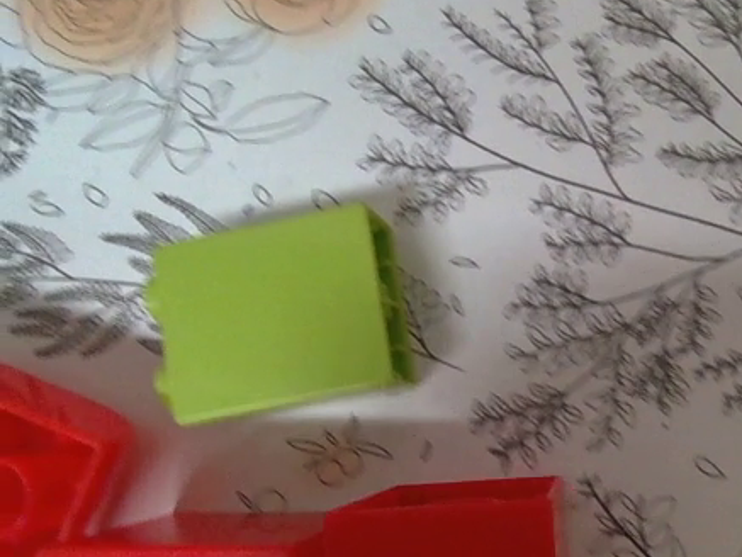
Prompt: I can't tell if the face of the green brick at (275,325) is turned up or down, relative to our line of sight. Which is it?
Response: up

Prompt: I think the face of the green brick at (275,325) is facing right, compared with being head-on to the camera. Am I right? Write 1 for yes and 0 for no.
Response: 0

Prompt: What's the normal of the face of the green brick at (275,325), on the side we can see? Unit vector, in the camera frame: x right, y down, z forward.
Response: [-0.34, -0.21, -0.92]

